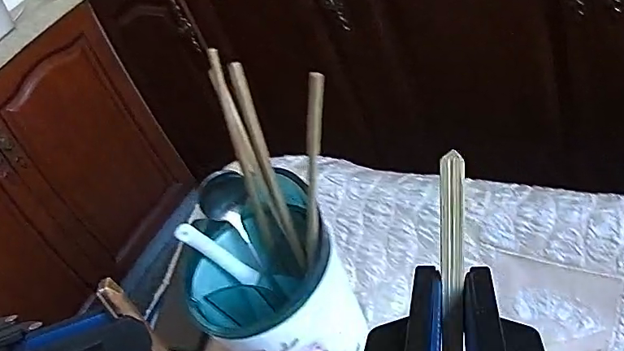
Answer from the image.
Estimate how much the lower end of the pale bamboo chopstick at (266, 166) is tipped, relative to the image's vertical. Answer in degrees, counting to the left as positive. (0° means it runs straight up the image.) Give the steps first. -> Ends: lower (303, 268); upper (234, 61)
Result: -18
